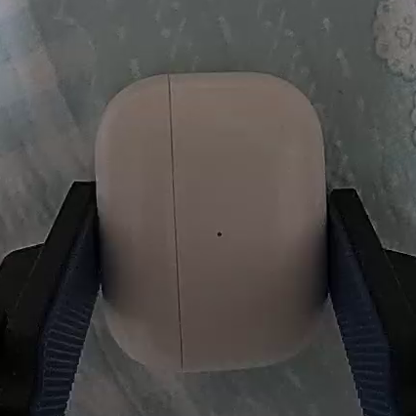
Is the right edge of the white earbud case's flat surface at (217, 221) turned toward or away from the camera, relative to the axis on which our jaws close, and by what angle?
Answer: 5° away
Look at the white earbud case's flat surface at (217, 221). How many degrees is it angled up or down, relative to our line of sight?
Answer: 4° down
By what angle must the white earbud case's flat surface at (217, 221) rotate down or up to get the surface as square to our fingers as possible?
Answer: Turn it 27° down
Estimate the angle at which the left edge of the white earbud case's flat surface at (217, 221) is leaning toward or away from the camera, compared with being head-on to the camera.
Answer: 6° toward
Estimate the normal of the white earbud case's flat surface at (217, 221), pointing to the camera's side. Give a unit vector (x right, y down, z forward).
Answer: [0.10, 0.05, -0.99]
